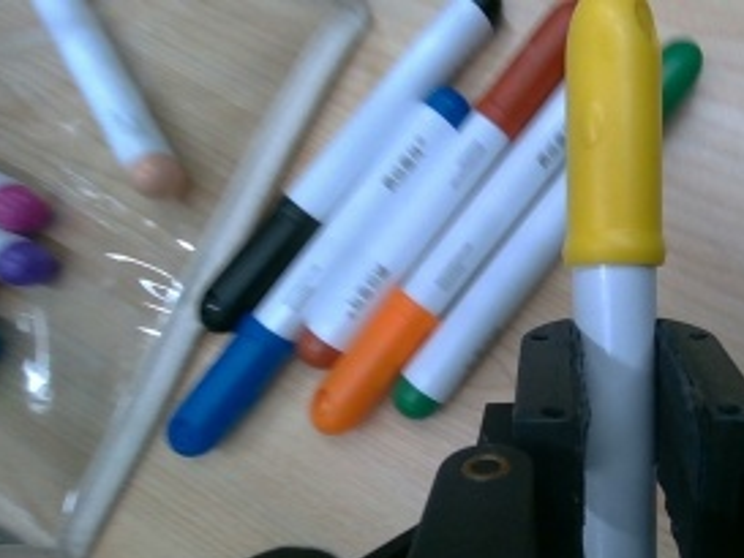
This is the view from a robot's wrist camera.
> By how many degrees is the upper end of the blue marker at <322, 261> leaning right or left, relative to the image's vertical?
right by 37 degrees
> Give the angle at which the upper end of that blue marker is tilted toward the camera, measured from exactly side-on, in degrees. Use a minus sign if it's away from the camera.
9
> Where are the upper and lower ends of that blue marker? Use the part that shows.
<454, 89> and <177, 452>
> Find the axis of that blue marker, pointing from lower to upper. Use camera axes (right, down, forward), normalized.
[0.59, -0.80, -0.12]
